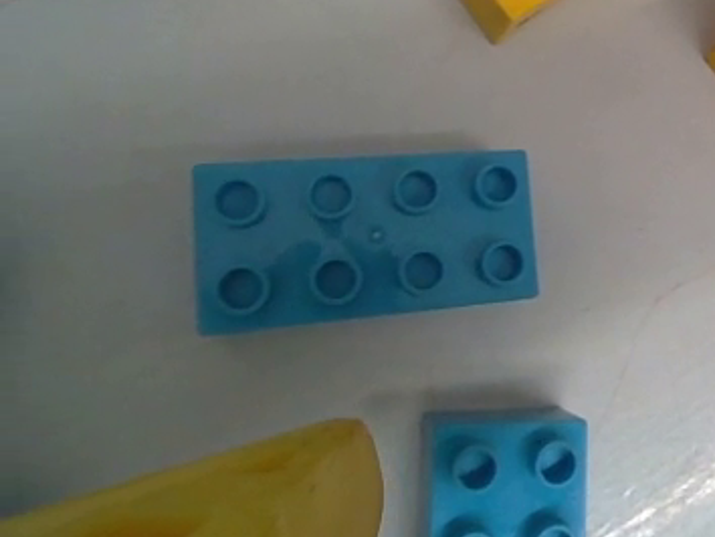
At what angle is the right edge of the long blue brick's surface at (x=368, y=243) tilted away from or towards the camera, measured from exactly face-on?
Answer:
2 deg away from the camera
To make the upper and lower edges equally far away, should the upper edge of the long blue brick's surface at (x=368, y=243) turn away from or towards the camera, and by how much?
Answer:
turn it 5 deg towards the camera
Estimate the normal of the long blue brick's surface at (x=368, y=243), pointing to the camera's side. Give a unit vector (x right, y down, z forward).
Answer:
x=0.03, y=-0.05, z=-1.00
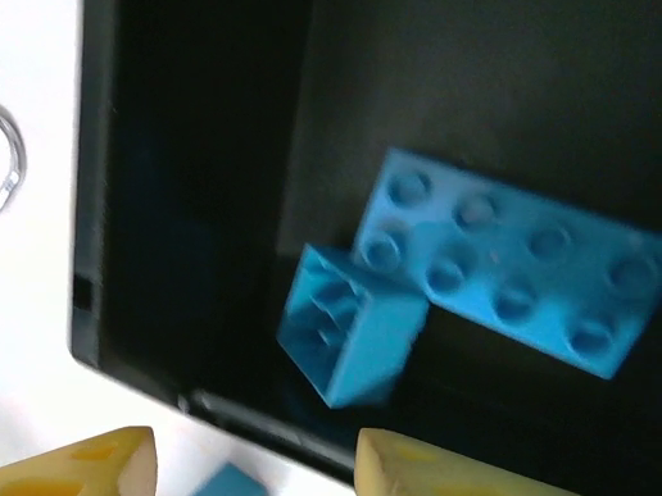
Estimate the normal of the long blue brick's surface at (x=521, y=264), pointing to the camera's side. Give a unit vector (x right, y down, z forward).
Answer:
x=-0.35, y=0.14, z=-0.93
